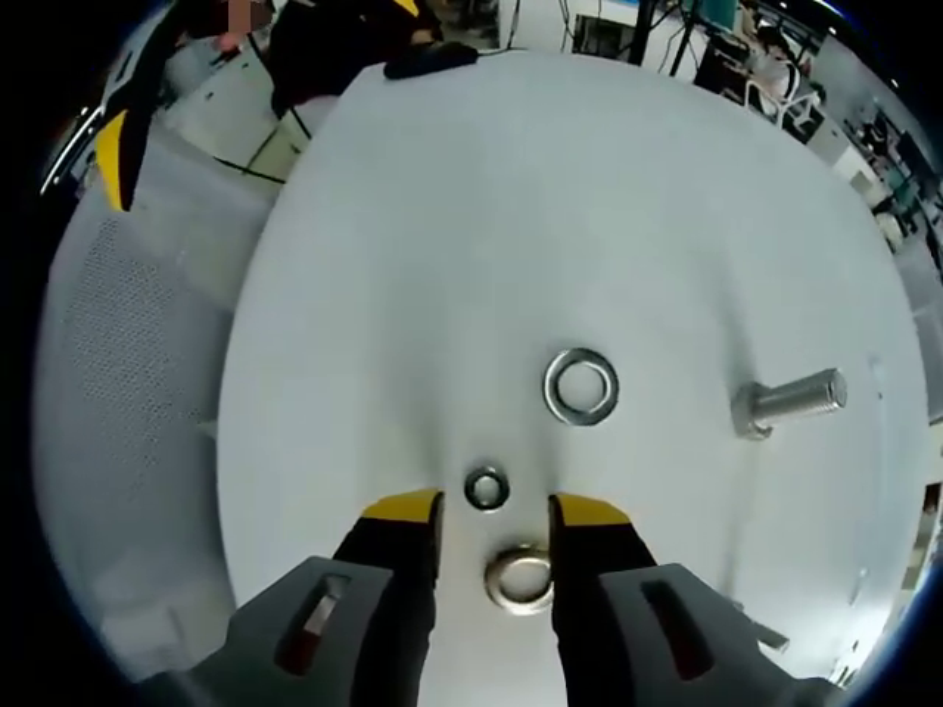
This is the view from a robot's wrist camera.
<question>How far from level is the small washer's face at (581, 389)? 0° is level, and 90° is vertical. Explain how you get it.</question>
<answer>Normal (right, down, forward): [-0.07, -0.29, -0.95]
Up: [-0.08, -0.29, -0.95]
Result: 0 deg</answer>
